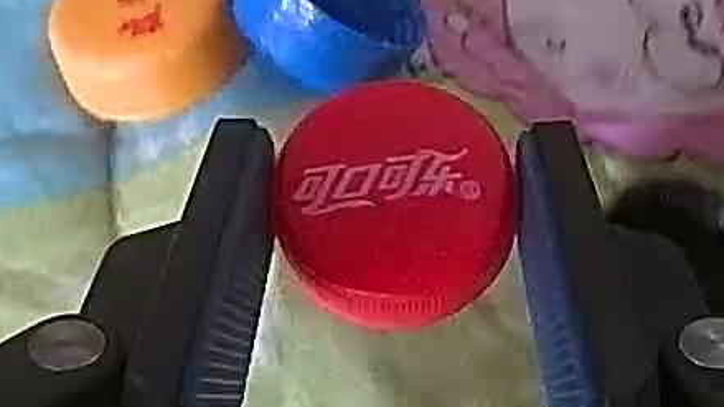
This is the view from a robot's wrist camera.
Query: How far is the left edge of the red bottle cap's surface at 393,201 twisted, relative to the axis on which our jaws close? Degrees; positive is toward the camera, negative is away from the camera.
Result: -4
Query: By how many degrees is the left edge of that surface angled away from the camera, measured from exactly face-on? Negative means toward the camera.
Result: 4
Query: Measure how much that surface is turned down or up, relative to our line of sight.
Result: 20 degrees up
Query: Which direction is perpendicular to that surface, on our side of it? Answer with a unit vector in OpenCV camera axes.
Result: x=-0.09, y=-0.35, z=-0.93
